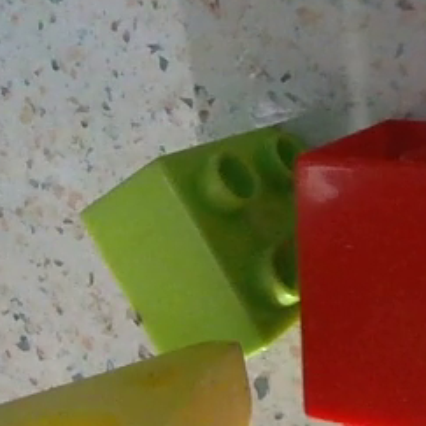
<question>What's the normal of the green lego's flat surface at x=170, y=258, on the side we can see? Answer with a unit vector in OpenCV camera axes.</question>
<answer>[-0.60, 0.23, -0.77]</answer>
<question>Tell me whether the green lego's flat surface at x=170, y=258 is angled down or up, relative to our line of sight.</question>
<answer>Down</answer>
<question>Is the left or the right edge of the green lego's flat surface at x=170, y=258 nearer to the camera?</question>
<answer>The right edge</answer>
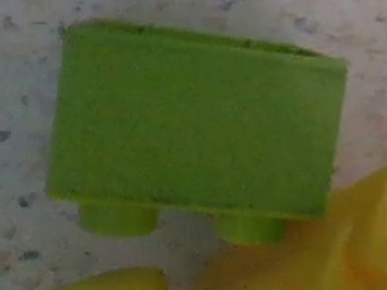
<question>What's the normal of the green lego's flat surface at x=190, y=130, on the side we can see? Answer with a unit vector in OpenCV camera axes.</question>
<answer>[0.03, 0.20, -0.98]</answer>
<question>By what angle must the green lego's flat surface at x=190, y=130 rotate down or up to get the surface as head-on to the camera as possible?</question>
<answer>Turn it 11 deg up</answer>
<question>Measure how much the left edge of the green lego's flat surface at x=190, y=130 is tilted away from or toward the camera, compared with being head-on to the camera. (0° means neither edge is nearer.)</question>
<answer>1 deg toward the camera</answer>
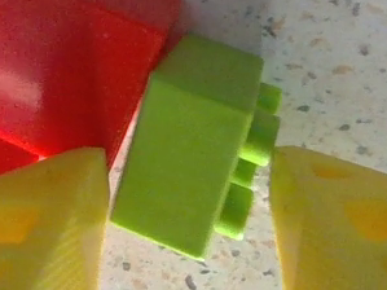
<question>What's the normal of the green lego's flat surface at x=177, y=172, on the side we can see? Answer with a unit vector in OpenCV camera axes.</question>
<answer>[-0.15, 0.42, -0.90]</answer>
